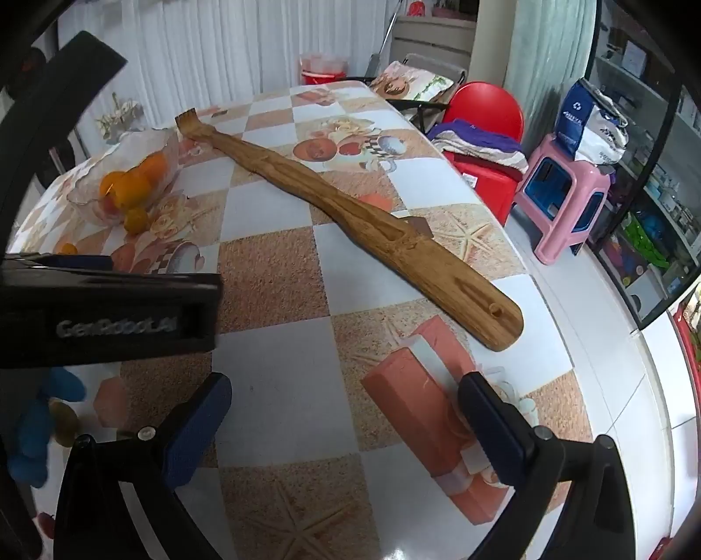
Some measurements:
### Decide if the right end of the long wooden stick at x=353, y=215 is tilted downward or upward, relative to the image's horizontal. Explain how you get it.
Ends: right x=517, y=338; left x=175, y=119
Result: down

